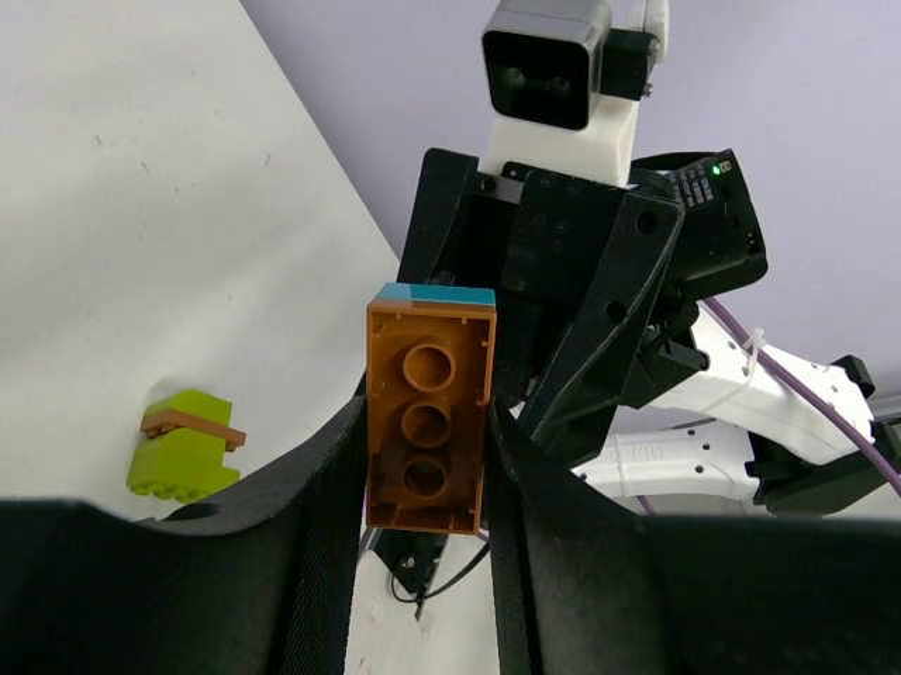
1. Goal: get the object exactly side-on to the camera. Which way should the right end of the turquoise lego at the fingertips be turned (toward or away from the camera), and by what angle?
turn it 5 degrees away from the camera
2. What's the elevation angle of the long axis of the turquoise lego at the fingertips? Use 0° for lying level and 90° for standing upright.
57 degrees
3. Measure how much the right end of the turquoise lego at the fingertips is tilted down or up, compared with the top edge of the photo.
4 degrees down
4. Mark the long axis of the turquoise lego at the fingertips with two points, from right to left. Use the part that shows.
(495, 297) and (376, 290)
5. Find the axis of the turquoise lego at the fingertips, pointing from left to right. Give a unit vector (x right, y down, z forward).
[1.00, 0.07, -0.06]
